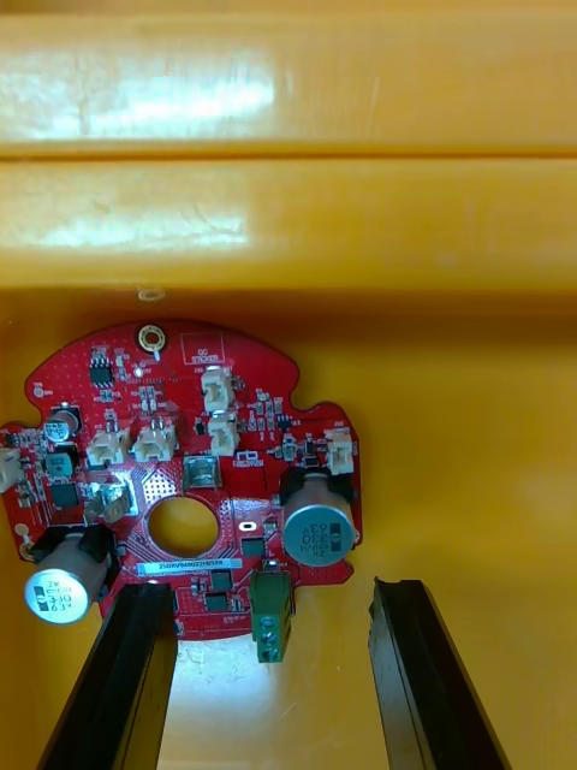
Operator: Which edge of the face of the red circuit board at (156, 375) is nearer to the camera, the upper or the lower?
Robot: Upper.
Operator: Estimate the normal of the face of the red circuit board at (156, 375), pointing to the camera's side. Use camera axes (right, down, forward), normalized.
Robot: [0.01, 0.30, -0.95]
